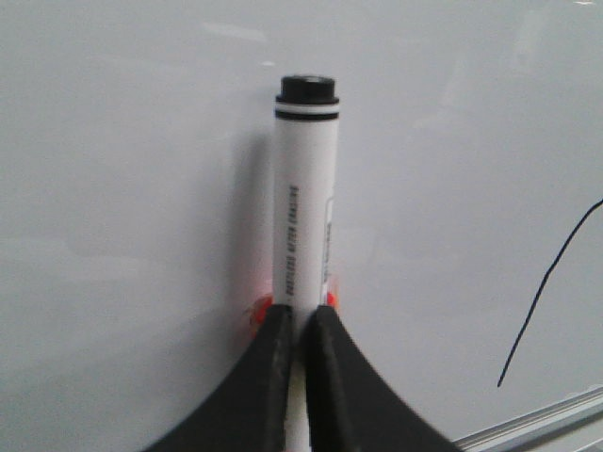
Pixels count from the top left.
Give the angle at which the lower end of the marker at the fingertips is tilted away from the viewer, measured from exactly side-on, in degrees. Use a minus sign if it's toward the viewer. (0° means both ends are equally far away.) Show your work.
Ends: lower column 295, row 332; upper column 310, row 75
Axis, upper to lower (right, down, forward): x=-0.06, y=0.95, z=0.31
Result: 16
